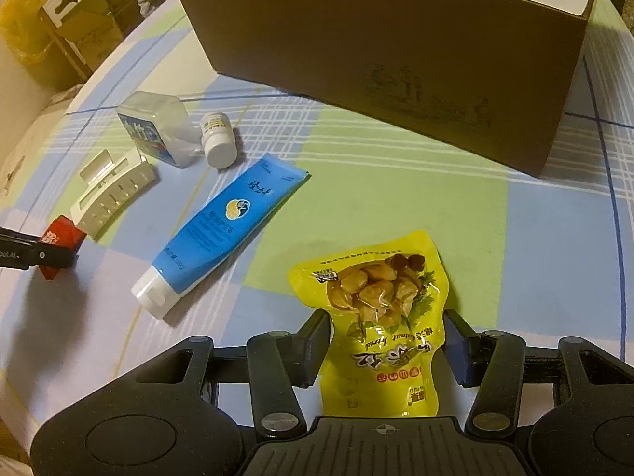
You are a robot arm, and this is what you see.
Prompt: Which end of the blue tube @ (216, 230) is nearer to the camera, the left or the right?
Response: Left

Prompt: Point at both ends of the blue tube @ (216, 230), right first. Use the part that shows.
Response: (296, 157) and (142, 308)

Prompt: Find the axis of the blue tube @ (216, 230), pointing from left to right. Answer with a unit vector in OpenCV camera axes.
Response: [0.60, -0.67, 0.44]

